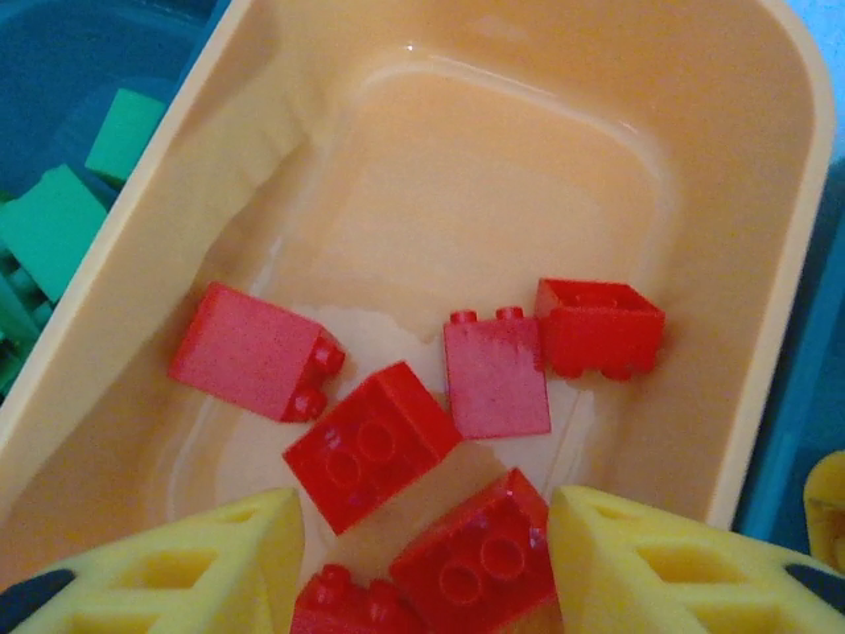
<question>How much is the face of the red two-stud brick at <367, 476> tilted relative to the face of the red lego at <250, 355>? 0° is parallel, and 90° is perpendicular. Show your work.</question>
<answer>Normal (right, down, forward): (-0.28, 0.01, -0.96)
Other normal: (-0.05, -0.18, -0.98)
Result: 17°</answer>
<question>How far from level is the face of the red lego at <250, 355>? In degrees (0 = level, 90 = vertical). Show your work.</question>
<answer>Normal (right, down, forward): (-0.05, -0.18, -0.98)
Up: (-0.03, -0.21, -0.98)
Result: 2°</answer>
